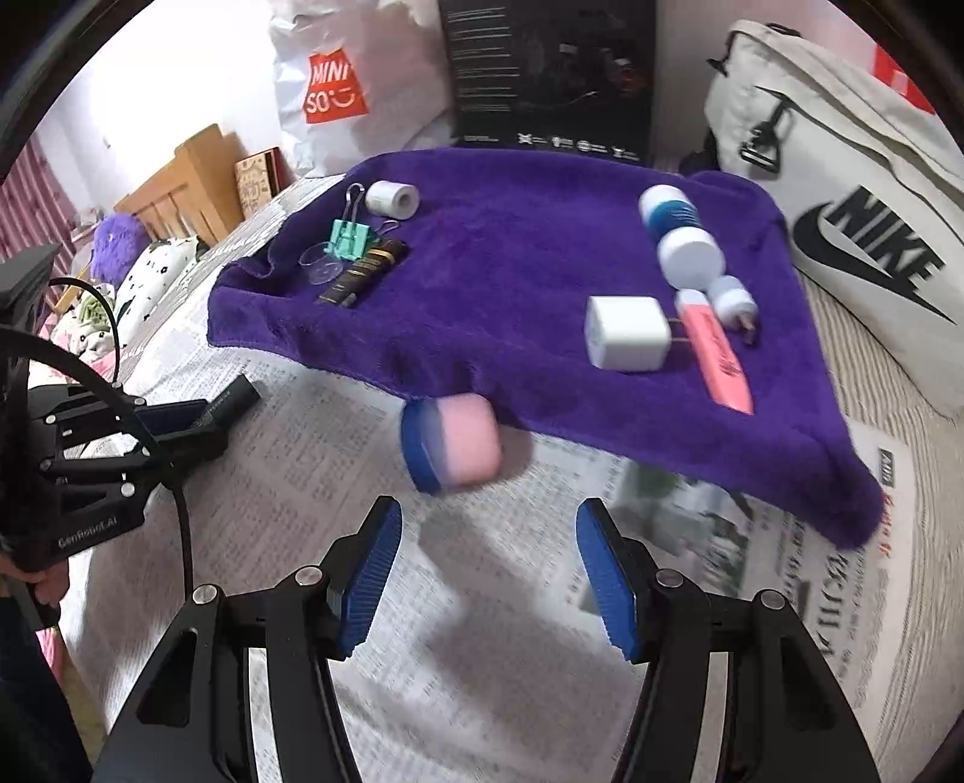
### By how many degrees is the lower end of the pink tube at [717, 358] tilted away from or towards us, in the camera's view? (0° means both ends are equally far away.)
towards by 34 degrees

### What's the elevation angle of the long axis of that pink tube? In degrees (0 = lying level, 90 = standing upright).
1 degree

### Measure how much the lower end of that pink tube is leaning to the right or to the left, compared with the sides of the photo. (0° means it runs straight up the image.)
right by 24 degrees

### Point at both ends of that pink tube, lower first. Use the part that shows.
[741, 419] and [687, 298]

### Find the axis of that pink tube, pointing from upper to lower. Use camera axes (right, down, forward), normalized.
(0.00, 0.81, -0.59)

